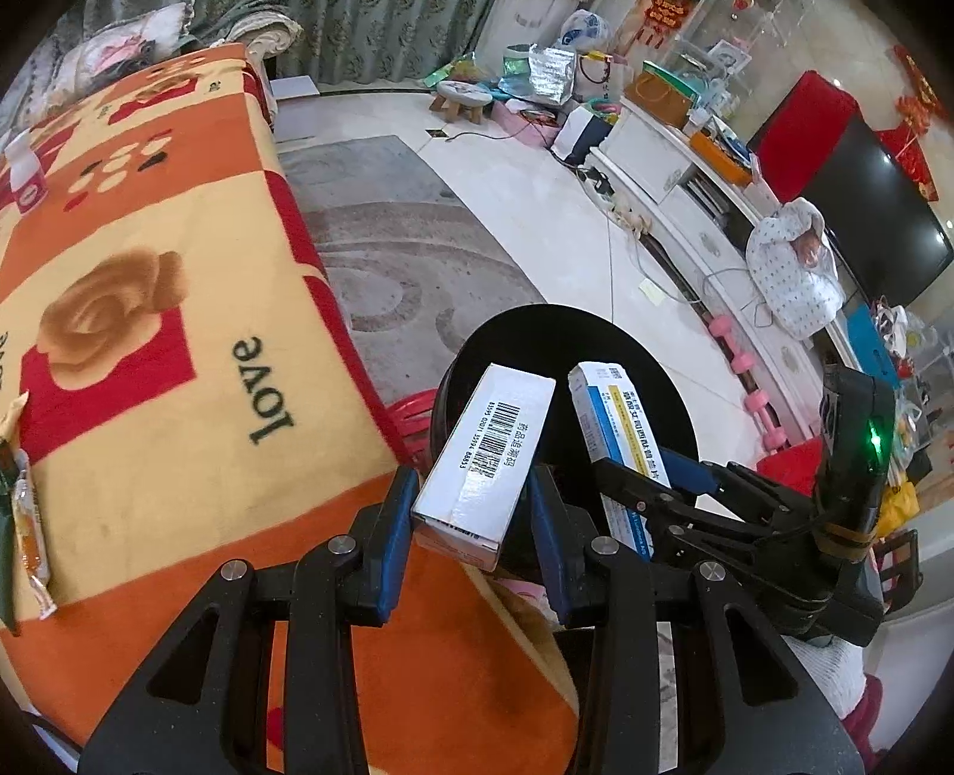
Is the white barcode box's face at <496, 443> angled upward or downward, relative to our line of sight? up
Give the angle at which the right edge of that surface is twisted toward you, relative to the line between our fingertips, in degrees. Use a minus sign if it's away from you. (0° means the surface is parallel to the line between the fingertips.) -1
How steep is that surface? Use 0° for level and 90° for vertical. 19 degrees
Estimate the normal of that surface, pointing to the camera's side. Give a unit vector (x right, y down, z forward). [0.05, -0.63, -0.78]
